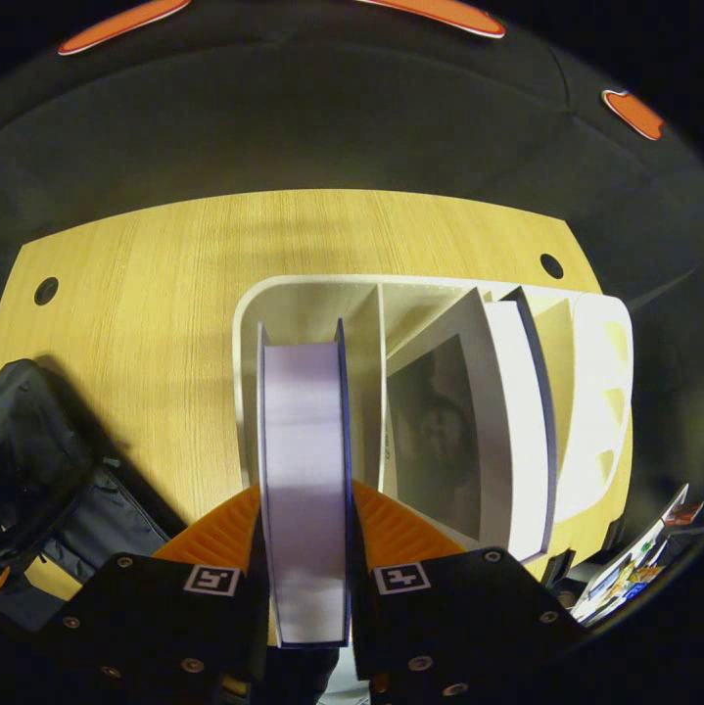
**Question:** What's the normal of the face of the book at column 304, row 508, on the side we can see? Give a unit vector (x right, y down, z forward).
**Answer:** [0.15, -0.35, -0.93]

